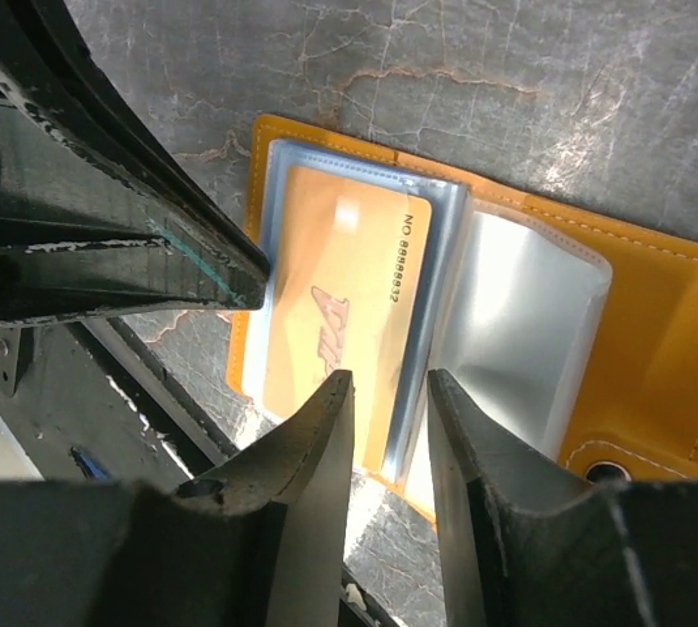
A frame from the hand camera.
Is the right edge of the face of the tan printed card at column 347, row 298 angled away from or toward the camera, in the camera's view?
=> Toward.
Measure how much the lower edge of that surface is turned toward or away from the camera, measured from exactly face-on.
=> 11 degrees away.
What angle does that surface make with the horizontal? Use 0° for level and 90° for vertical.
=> 1 degree.
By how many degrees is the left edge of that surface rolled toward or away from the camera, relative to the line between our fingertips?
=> 34 degrees away.
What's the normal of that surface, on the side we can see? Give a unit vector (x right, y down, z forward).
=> x=-0.63, y=0.17, z=-0.76
